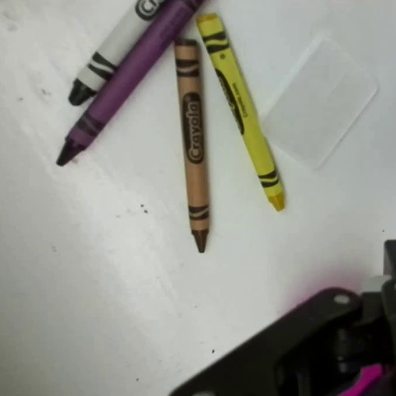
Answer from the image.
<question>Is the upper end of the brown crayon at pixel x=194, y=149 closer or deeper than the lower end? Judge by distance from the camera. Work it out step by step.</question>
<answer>Ends: upper x=185, y=39; lower x=202, y=252
Axis, lower to upper (right, down, forward): (-0.07, -0.94, -0.34)
Result: Closer.</answer>
